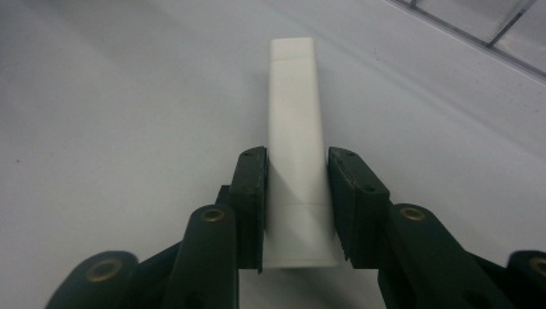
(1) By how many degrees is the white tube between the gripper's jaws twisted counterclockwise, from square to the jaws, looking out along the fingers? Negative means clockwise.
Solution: 0
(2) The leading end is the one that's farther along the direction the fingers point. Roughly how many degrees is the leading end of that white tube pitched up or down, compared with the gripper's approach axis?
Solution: 48° up.
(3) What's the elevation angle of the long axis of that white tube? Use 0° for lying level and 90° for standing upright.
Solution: 4°.
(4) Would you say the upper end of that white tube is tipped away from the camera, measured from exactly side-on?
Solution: Yes.
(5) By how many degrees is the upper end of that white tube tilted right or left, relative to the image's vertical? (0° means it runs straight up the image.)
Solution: 2° left.
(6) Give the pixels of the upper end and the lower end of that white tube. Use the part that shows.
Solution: (293, 38) and (300, 266)
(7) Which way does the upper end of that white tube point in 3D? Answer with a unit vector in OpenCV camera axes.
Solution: [0.01, -0.91, 0.41]
